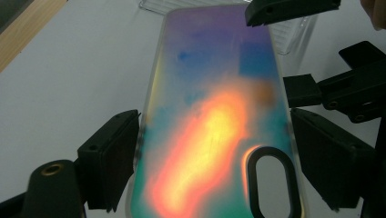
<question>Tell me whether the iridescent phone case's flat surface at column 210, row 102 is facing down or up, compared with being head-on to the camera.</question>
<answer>Up</answer>
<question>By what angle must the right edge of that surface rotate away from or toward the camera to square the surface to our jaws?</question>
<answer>Turn it away from the camera by 5 degrees</answer>
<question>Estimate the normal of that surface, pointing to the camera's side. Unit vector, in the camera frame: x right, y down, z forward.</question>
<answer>x=-0.08, y=-0.47, z=-0.88</answer>
